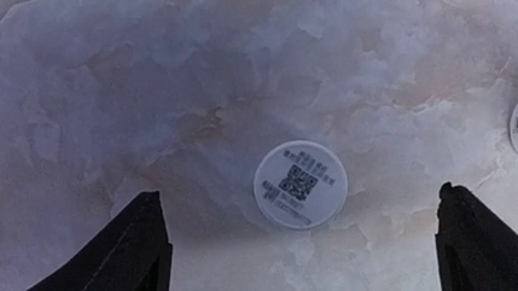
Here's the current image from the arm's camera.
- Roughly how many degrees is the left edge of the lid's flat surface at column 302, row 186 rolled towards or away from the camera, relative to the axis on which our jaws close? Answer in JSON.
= {"direction": "towards", "degrees": 4}
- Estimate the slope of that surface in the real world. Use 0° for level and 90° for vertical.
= 2°
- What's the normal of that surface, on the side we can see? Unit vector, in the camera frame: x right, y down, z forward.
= x=-0.04, y=-0.01, z=-1.00
